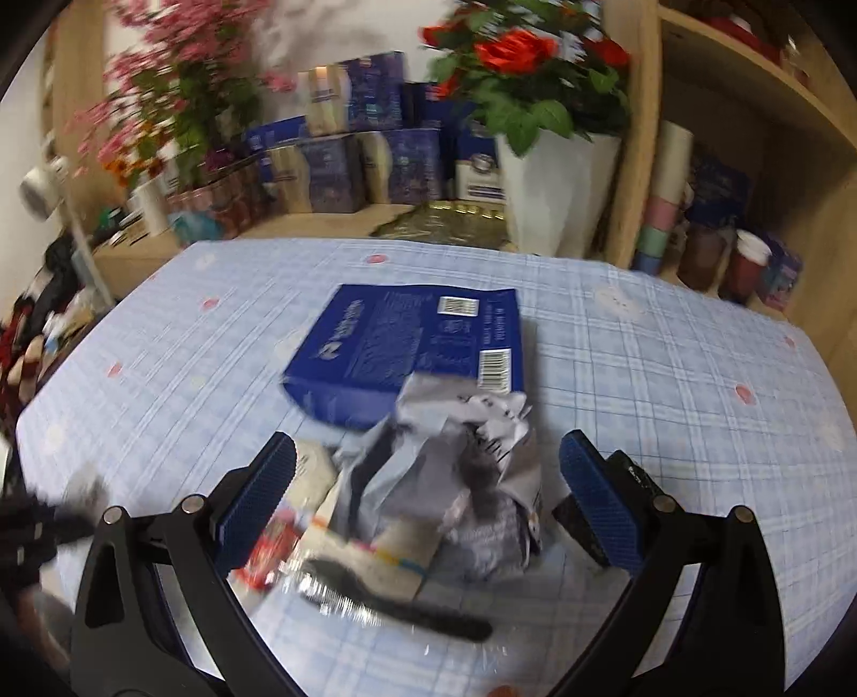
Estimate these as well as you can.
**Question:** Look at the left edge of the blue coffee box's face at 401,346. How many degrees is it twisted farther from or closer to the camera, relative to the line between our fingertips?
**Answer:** 2 deg farther.

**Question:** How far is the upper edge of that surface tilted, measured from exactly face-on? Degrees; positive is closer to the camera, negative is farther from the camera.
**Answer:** -48

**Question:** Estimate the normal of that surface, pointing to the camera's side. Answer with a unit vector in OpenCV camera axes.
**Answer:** (-0.03, -0.73, -0.68)

